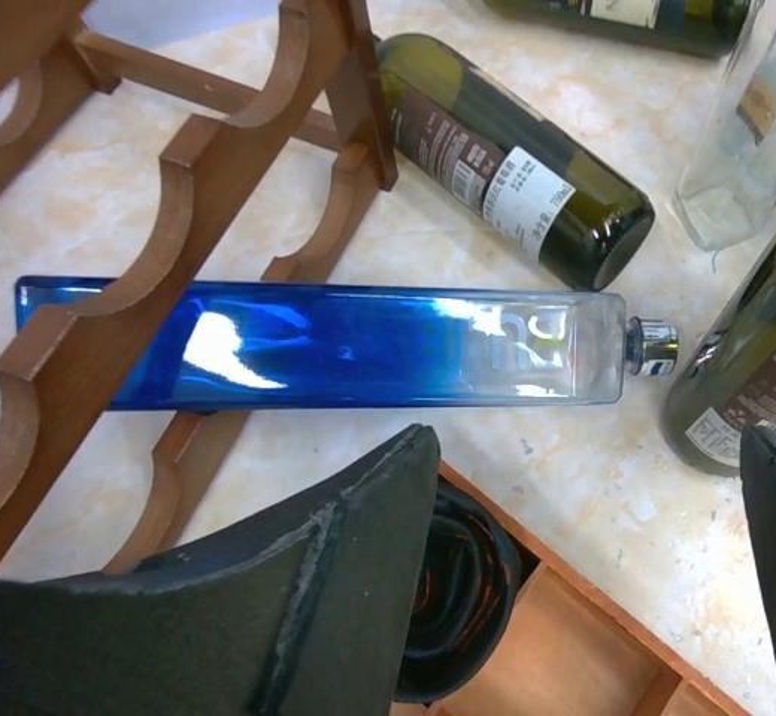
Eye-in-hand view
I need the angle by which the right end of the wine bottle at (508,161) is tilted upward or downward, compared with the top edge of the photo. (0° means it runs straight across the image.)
Down by 39 deg.
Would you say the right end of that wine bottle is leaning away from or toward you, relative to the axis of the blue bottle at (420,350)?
Toward.
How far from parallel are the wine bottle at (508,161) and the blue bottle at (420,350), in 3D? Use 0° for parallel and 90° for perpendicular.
46 deg.
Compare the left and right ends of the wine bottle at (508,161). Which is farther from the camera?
Left.
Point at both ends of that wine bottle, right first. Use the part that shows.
(629,260) and (370,50)
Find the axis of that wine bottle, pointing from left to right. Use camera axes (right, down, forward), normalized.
[0.68, 0.64, -0.35]
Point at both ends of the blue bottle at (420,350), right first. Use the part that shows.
(676,350) and (109,350)
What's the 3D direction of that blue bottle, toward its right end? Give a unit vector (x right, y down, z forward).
[1.00, 0.00, -0.03]
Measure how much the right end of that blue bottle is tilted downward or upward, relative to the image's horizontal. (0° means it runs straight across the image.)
0 deg.
